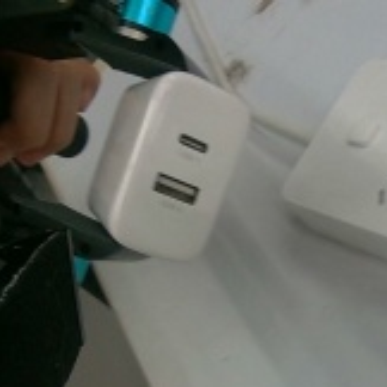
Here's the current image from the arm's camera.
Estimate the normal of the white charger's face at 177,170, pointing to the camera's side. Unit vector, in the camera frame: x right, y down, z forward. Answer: [0.22, 0.07, -0.97]
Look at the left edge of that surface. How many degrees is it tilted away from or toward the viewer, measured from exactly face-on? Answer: 11° toward
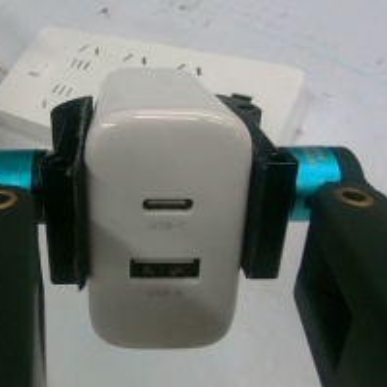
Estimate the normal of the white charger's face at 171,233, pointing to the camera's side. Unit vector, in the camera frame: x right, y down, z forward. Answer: [0.19, 0.41, -0.89]
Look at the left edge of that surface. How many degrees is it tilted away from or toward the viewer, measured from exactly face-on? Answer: 9° toward
